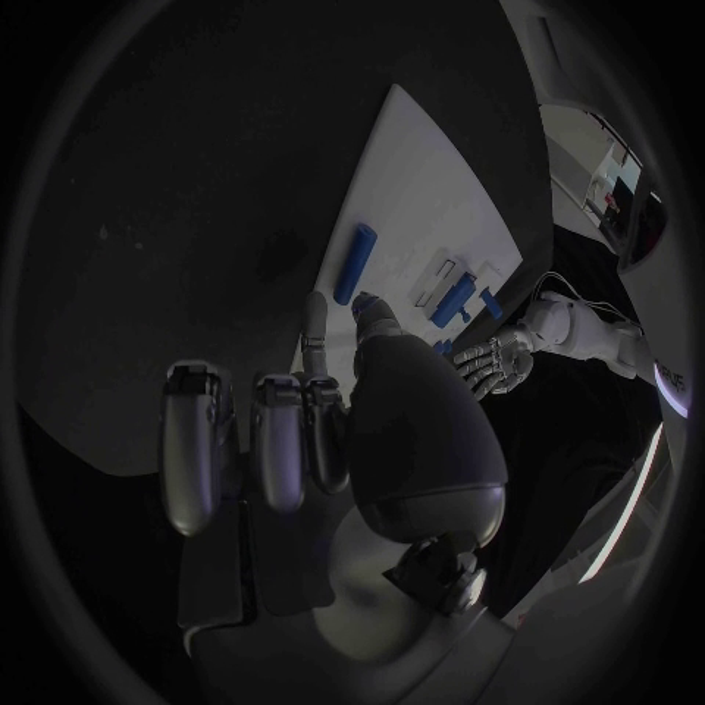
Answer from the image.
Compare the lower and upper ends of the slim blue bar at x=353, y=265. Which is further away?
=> Lower
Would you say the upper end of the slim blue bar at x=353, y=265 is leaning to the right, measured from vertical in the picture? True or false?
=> True
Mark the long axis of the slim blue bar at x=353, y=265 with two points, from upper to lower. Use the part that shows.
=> x=369, y=226 and x=338, y=303
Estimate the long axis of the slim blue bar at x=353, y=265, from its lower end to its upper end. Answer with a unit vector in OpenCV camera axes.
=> [0.39, -0.59, -0.71]
